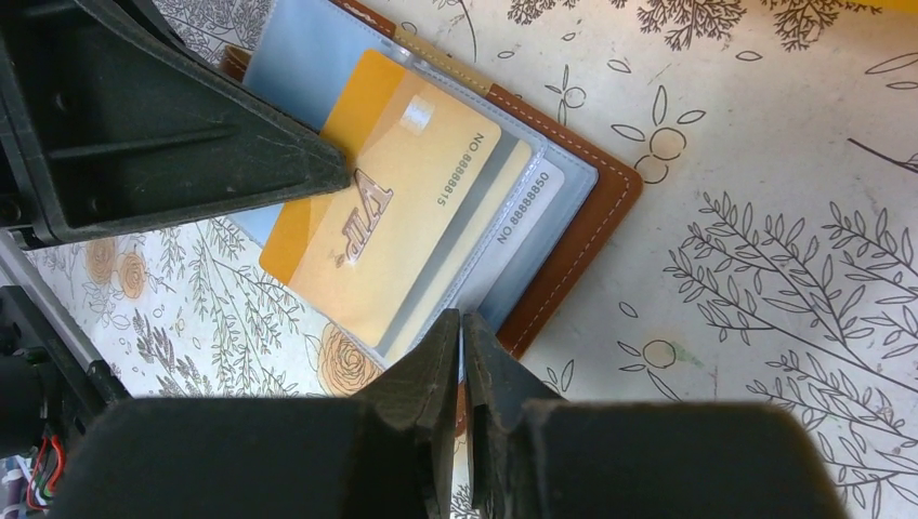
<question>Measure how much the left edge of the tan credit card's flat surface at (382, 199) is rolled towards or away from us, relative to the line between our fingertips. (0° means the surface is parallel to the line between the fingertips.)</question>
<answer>Away by 17°.</answer>
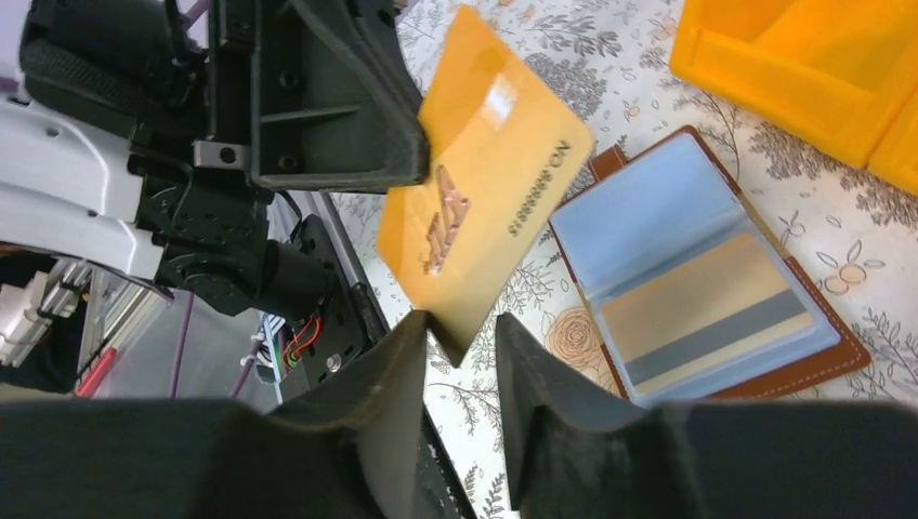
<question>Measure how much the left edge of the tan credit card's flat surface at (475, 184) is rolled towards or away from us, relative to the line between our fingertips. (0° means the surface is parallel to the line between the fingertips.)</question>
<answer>Away by 51°.</answer>
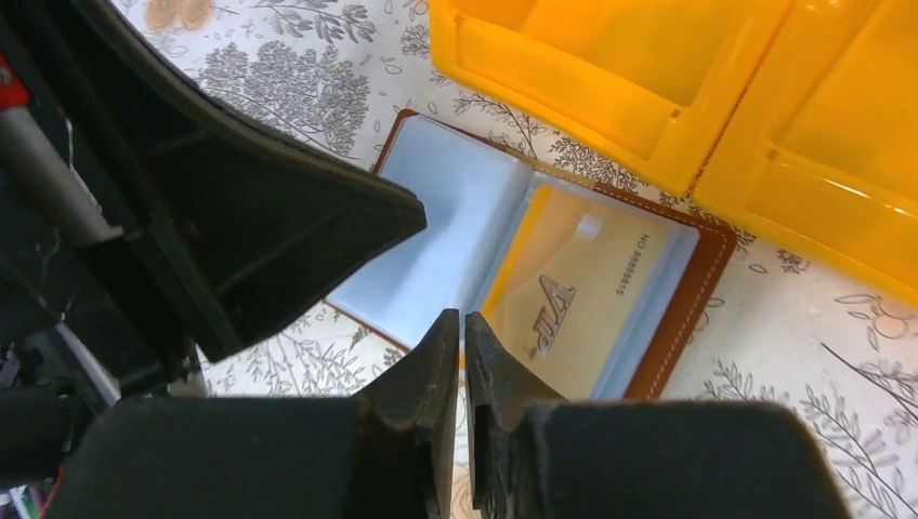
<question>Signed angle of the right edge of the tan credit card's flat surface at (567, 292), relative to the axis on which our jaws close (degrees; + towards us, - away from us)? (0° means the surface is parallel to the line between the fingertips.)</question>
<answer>23</answer>
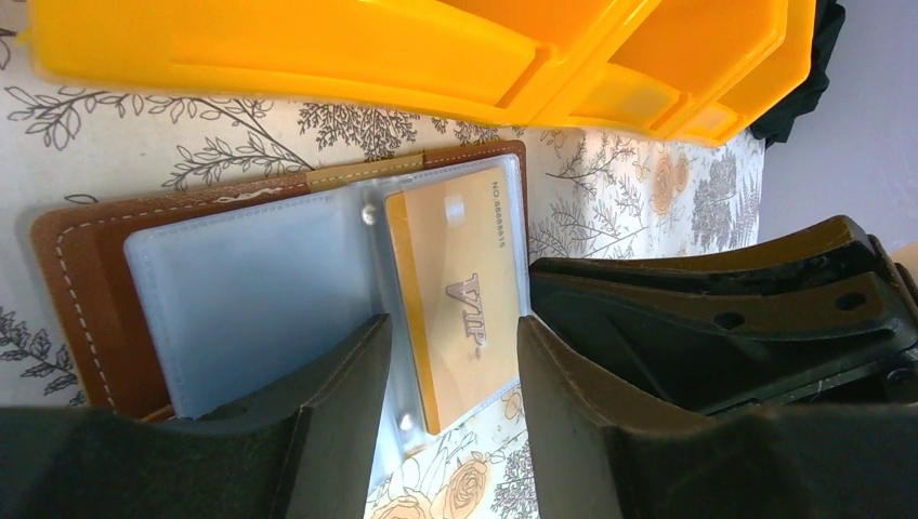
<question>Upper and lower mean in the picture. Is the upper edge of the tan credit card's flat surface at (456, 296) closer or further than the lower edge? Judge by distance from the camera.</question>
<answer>Closer.</answer>
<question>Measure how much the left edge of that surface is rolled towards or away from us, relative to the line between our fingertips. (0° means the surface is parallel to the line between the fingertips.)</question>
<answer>Towards by 46°.</answer>
